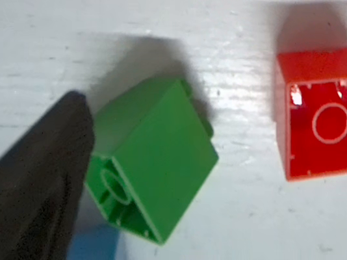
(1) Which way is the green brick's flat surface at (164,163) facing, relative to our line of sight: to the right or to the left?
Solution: Right
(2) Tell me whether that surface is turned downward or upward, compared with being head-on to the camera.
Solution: Down
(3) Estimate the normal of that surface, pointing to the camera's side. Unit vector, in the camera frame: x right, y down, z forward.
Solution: (0.61, 0.08, -0.79)
